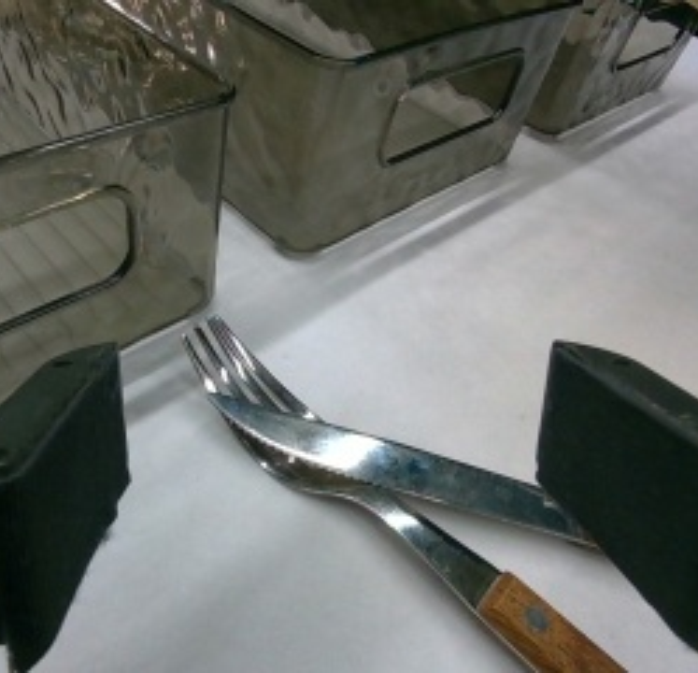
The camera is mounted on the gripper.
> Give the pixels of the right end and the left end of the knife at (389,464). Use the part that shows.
(596,528) and (207,408)
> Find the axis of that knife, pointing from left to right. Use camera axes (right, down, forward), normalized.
[0.96, 0.28, 0.00]
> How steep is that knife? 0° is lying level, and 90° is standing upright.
1 degree.
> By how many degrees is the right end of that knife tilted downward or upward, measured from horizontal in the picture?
17 degrees downward.
